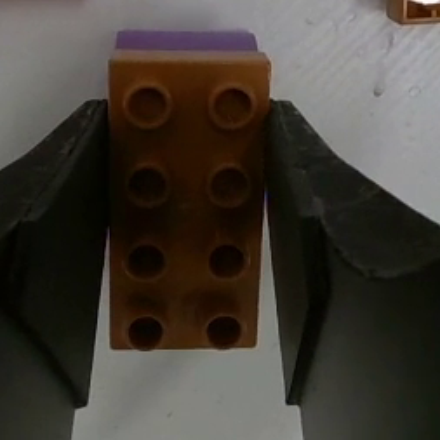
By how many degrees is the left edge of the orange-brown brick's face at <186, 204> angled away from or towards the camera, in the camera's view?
2 degrees towards
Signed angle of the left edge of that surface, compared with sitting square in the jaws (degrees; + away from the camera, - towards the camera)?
-4
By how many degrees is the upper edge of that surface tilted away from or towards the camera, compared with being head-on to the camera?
20 degrees towards
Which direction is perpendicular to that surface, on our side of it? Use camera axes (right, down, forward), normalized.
[0.08, 0.36, -0.93]
